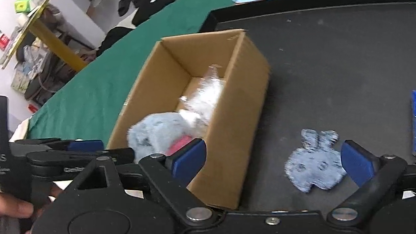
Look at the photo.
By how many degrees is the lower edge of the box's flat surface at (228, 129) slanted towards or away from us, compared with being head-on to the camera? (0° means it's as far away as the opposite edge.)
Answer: 6 deg away
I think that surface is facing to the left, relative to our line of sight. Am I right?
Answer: no
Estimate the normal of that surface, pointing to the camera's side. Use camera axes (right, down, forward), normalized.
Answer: x=0.72, y=0.04, z=-0.69
